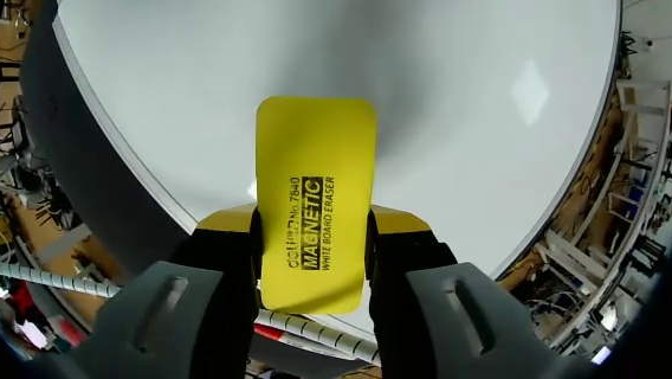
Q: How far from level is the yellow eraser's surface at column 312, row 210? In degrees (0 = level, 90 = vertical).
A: 7 deg
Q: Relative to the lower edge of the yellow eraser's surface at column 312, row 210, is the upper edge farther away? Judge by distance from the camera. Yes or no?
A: no
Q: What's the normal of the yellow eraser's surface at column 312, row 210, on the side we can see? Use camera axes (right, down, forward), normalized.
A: x=0.10, y=0.29, z=-0.95
